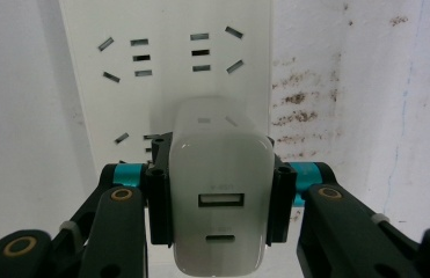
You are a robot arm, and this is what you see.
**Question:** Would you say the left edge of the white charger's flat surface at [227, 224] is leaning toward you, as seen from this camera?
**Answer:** Yes.

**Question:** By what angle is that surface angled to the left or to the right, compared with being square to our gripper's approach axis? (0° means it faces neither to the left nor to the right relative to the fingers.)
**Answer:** 1° to the left.

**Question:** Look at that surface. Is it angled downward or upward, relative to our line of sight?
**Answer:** Downward.

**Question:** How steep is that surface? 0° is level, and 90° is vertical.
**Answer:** 1°.

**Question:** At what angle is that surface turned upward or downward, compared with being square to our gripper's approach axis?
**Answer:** 1° downward.

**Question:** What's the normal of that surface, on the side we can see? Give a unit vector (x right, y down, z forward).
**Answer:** x=0.11, y=0.33, z=-0.94

